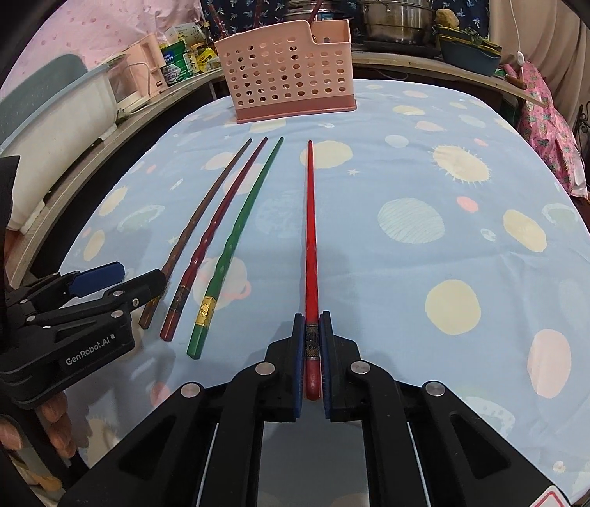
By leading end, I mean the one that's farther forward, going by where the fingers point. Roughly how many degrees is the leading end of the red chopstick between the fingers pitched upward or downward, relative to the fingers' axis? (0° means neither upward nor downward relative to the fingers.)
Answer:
38 degrees upward
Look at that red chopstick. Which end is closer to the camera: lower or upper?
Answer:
the lower end
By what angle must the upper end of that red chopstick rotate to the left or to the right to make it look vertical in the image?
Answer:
turn it 1 degree to the right
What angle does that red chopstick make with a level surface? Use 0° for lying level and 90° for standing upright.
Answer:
2 degrees
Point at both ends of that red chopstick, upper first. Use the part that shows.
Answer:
[309, 140] and [313, 400]
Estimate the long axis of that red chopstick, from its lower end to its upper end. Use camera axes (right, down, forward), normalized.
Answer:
[0.03, -0.78, 0.63]
